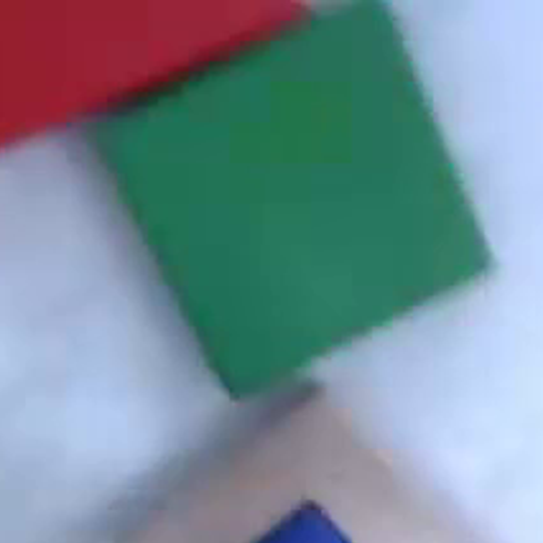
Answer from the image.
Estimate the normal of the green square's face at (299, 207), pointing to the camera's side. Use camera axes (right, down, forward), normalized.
(-0.13, 0.07, -0.99)
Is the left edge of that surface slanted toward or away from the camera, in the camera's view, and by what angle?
6 degrees away.
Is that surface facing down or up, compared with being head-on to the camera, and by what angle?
1 degree down.
